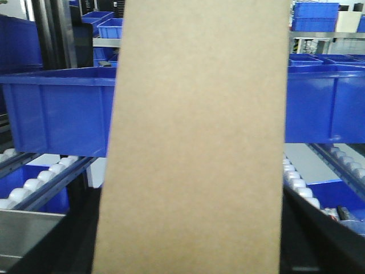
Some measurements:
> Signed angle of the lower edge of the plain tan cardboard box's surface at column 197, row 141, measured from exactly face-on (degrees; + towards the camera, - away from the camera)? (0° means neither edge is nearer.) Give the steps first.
Normal (right, down, forward): [-0.04, -0.05, -1.00]
Result: 2
